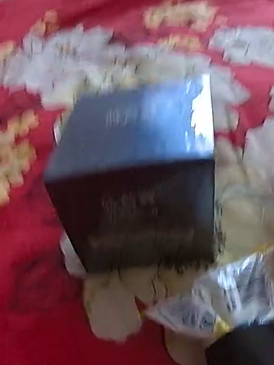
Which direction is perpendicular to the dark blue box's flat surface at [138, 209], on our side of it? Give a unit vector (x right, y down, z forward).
(-0.06, 0.62, -0.78)

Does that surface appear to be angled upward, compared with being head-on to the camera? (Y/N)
N

